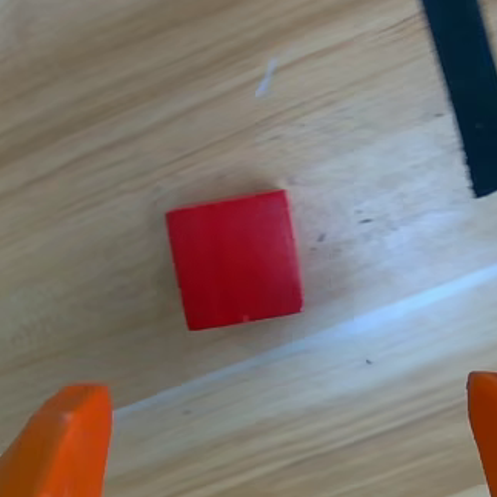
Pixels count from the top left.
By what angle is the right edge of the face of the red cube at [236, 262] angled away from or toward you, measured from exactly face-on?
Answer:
3 deg toward.
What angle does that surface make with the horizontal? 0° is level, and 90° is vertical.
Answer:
1 deg.
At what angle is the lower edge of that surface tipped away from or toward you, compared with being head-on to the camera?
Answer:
8 deg away.
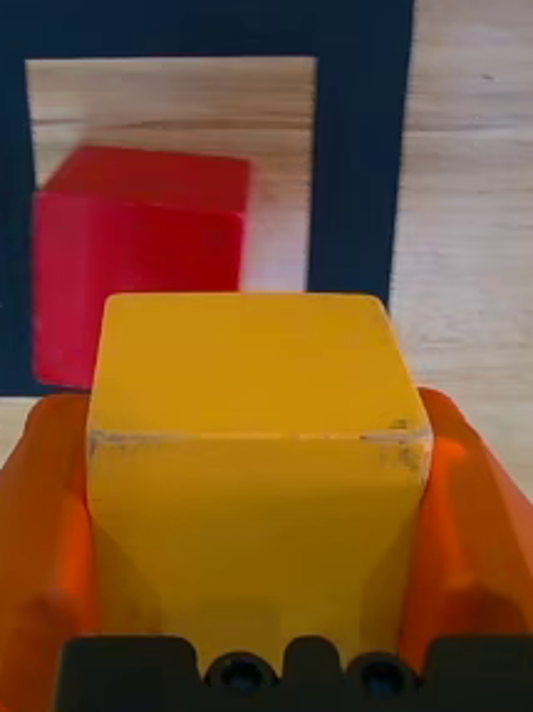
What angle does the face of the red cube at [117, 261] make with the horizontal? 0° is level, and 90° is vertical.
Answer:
3 deg.
